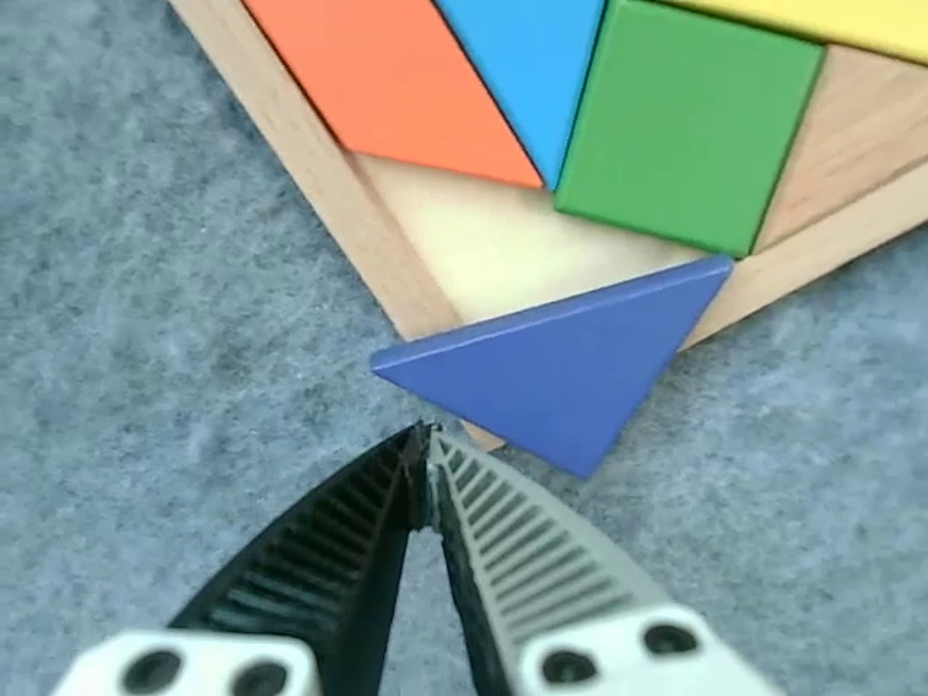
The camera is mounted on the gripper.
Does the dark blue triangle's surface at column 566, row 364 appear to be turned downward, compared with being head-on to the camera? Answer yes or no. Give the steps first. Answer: Normal (right, down, forward): x=-0.06, y=0.33, z=-0.94
Result: Yes.
